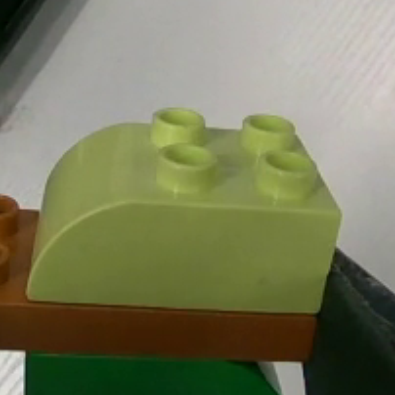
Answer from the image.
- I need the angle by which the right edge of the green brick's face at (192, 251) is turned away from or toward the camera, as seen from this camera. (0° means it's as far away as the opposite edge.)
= 6° away
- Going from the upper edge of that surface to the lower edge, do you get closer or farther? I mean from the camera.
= Farther
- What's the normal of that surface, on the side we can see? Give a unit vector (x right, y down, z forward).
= (0.09, 0.47, -0.88)
